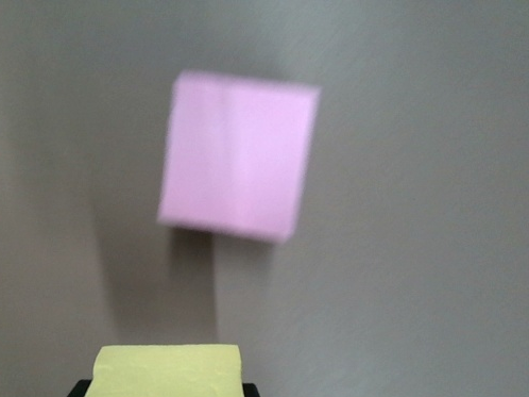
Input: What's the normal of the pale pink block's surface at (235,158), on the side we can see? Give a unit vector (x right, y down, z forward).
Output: [0.03, -0.02, -1.00]
